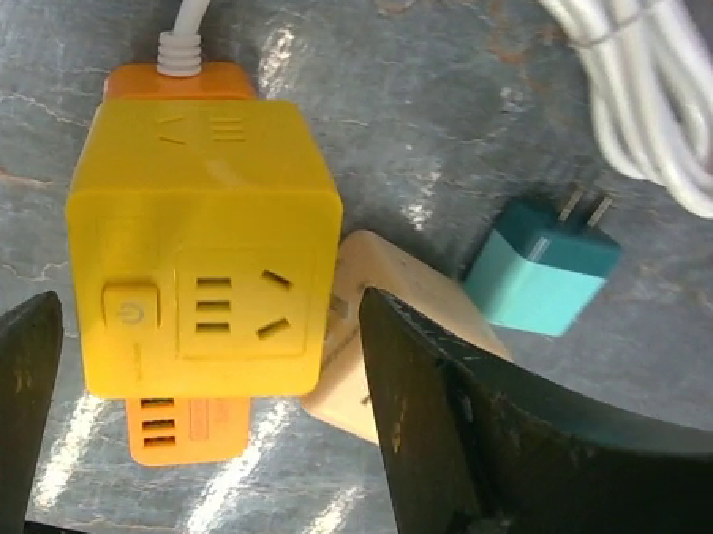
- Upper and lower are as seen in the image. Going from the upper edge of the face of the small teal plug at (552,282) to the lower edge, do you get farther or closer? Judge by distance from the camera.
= Farther.
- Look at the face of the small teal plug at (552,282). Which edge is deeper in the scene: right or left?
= The right edge.
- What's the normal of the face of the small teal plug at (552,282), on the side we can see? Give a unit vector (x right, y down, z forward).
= x=0.27, y=0.56, z=-0.78
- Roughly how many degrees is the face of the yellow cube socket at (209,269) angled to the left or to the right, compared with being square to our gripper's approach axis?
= To the right by 5 deg.
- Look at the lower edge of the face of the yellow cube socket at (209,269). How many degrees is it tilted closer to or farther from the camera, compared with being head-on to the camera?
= Farther from the camera by 32 deg.
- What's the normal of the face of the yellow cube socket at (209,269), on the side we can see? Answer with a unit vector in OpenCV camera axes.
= x=0.26, y=0.52, z=-0.81
